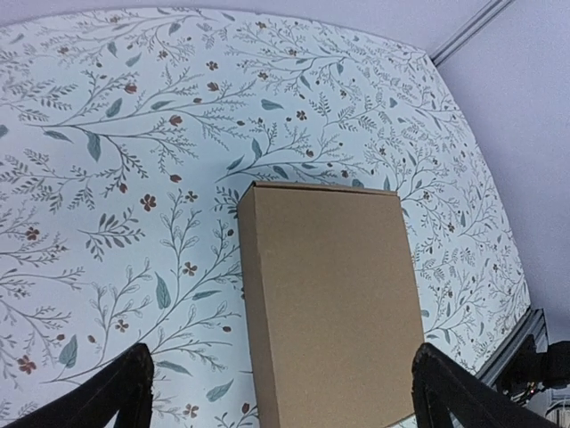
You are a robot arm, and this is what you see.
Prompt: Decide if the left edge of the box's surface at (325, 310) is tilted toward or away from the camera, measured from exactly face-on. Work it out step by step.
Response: Normal (right, down, forward): x=0.40, y=-0.31, z=-0.86
Result: Toward the camera

